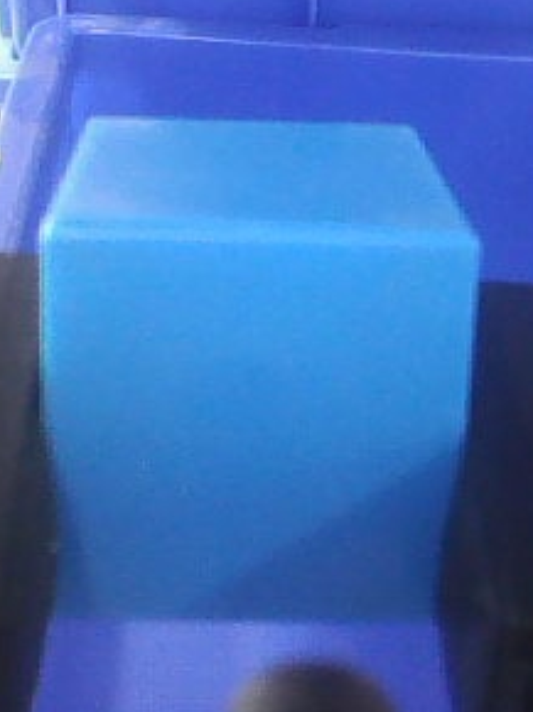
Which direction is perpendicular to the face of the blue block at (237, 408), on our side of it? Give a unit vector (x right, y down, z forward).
x=0.00, y=0.53, z=-0.85

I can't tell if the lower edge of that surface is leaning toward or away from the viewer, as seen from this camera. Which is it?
Away

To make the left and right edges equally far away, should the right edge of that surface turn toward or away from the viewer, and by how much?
Turn it away from the viewer by 1 deg

